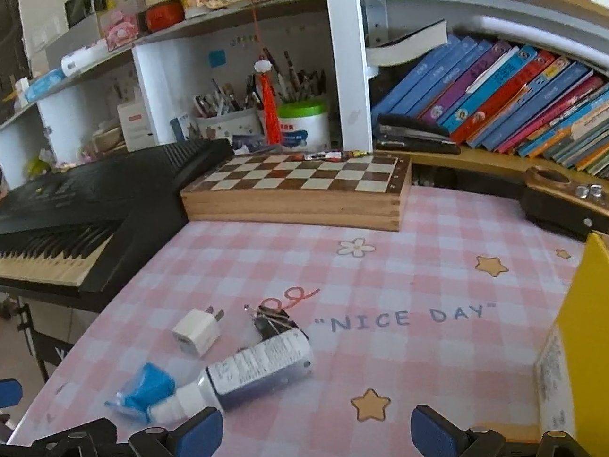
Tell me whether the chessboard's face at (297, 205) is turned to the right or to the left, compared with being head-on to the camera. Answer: left
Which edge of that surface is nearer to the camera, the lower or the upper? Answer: upper
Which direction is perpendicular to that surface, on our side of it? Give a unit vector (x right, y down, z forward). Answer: [-0.34, 0.40, -0.85]
